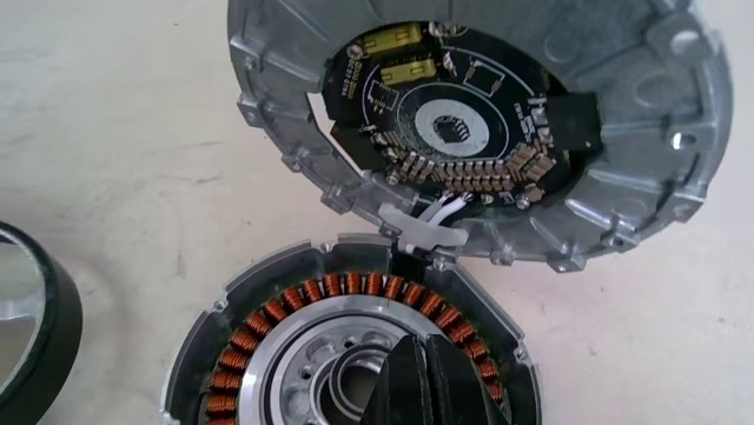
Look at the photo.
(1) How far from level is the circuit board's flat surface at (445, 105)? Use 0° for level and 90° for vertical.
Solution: 80°
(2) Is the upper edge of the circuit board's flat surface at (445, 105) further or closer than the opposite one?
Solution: closer
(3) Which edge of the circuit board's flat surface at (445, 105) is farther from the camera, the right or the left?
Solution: left
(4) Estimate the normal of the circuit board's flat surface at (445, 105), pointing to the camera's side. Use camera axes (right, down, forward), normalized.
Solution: (-0.34, 0.82, -0.47)
